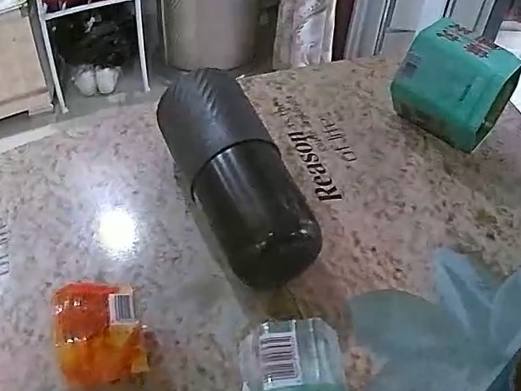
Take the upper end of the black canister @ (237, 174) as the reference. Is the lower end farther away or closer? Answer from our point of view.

closer

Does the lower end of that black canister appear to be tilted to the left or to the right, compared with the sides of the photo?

to the right

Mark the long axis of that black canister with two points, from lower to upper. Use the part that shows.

(294, 277) and (183, 69)

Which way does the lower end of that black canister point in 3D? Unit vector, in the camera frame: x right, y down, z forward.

(0.43, 0.75, -0.50)

